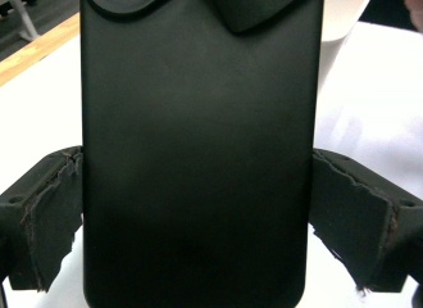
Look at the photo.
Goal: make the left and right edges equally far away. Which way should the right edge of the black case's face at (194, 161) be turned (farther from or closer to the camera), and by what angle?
Turn it closer to the camera by 2°.
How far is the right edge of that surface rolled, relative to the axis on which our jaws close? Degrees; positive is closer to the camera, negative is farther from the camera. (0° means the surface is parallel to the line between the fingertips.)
3
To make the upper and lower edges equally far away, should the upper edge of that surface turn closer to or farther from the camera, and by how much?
Turn it farther from the camera by 4°.
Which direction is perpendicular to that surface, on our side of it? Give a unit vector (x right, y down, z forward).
x=0.09, y=0.04, z=-0.99
